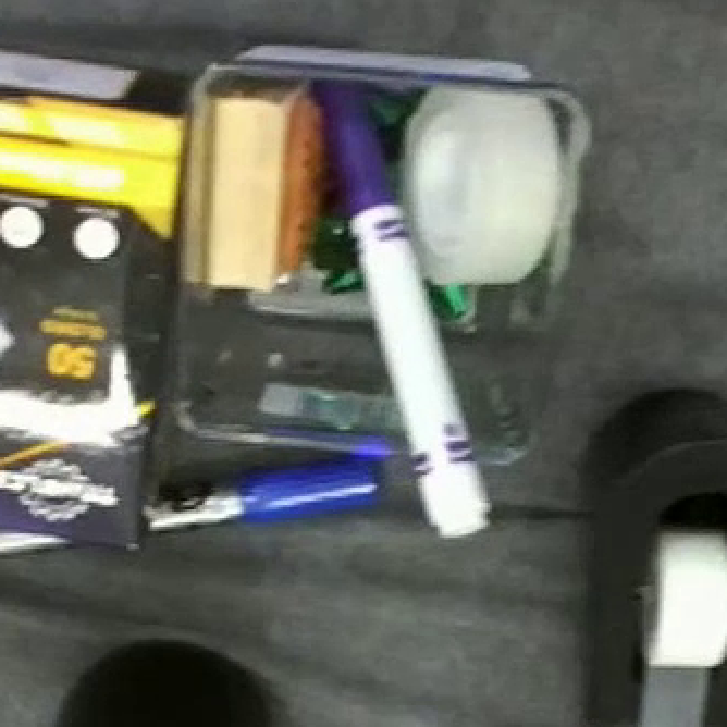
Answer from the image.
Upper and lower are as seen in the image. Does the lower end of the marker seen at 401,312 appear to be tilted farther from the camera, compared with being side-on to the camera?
no
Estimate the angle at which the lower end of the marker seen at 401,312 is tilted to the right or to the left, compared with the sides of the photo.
to the right by 16°
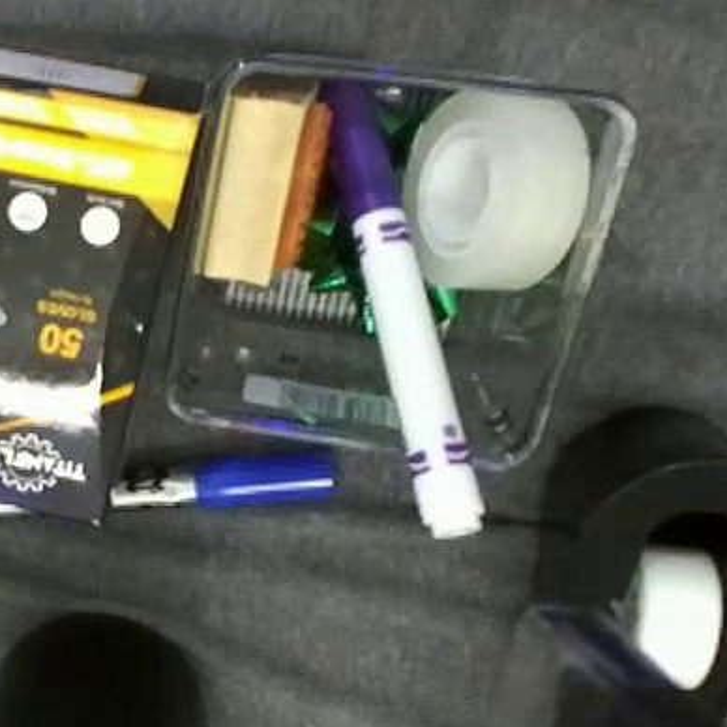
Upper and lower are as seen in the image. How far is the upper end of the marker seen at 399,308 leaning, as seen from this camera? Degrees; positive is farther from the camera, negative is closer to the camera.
22
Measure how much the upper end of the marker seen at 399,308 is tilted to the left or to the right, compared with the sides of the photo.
to the left by 15°
